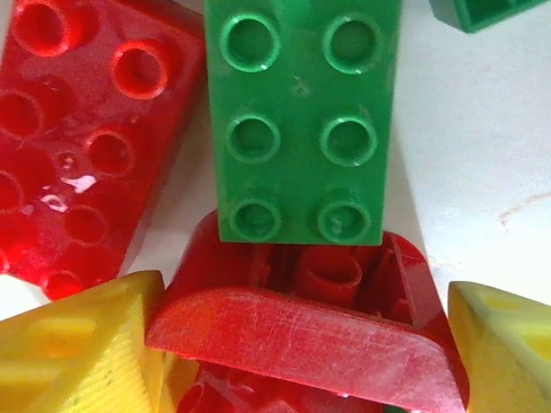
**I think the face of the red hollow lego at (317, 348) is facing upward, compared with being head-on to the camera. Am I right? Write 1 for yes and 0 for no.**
0

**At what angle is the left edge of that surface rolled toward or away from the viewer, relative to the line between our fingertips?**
away by 2°

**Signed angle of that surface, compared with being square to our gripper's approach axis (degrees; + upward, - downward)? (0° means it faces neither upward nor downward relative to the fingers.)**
8

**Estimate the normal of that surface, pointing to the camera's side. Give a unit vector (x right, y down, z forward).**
x=-0.10, y=0.45, z=-0.89

